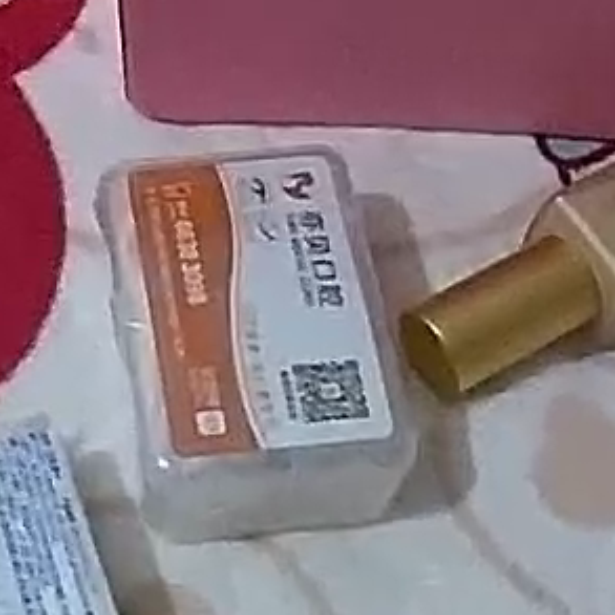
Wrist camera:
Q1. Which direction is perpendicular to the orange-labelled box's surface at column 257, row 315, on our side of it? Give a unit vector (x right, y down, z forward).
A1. [0.08, -0.48, -0.87]

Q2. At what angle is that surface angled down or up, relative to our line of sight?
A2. Up by 29°

